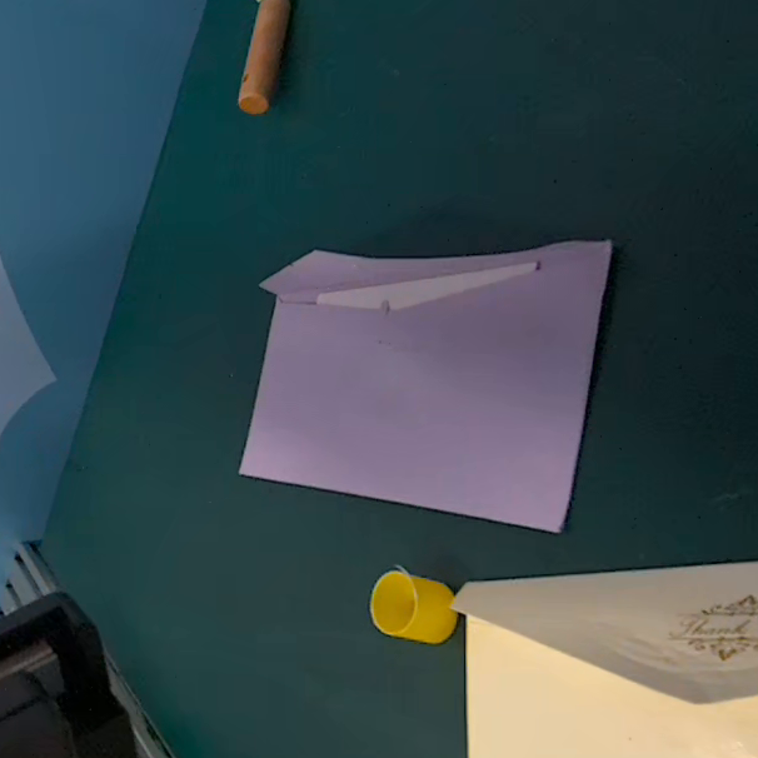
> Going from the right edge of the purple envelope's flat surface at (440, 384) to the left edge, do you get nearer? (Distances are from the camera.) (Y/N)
N
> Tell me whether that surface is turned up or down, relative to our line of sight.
Up.
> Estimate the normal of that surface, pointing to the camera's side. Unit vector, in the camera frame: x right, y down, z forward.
[-0.72, -0.25, -0.65]
